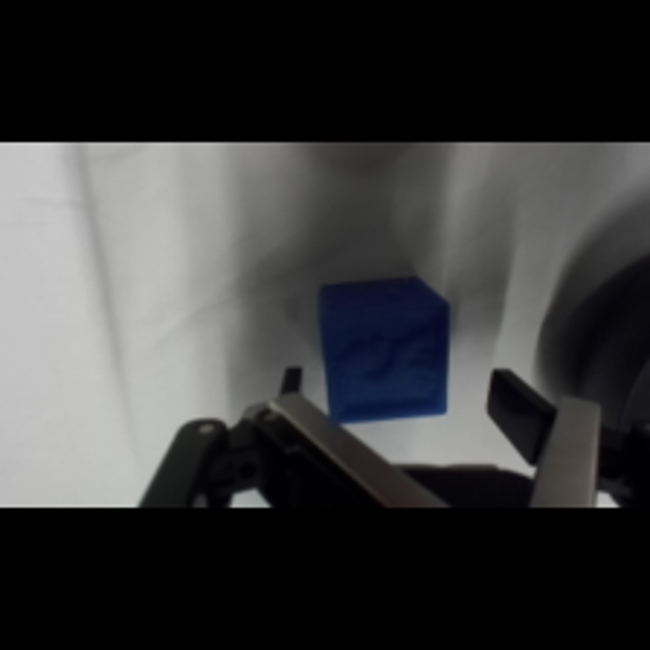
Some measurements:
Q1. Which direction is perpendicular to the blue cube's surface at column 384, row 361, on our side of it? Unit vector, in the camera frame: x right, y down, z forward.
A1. (0.02, 0.30, -0.95)

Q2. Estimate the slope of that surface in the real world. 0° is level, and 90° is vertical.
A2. 1 deg

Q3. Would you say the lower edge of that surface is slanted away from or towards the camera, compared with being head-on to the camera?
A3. away from the camera

